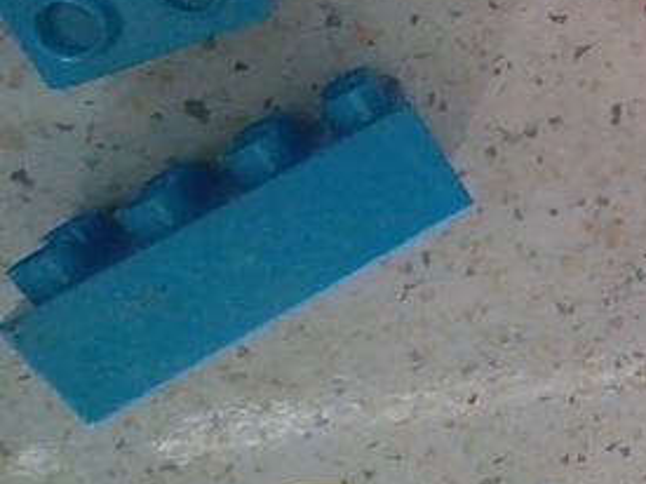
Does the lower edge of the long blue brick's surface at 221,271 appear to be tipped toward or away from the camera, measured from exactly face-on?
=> away
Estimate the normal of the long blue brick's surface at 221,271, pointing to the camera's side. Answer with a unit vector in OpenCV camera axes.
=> [-0.04, 0.25, -0.97]
